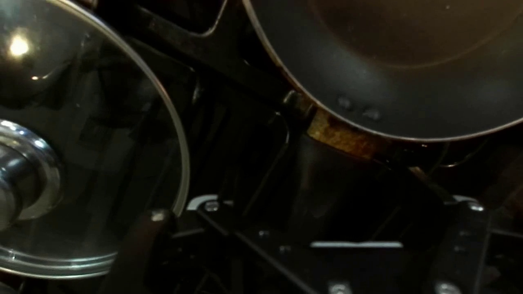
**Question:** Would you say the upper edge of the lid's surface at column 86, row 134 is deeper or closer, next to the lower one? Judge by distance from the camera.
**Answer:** closer

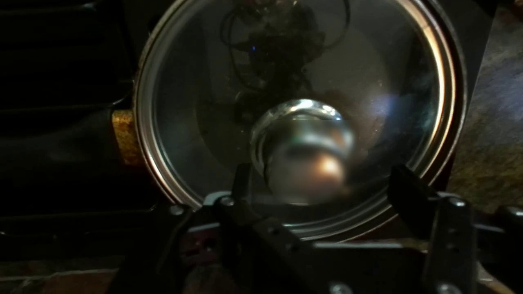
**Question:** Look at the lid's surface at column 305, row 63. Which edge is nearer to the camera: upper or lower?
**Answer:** the upper edge

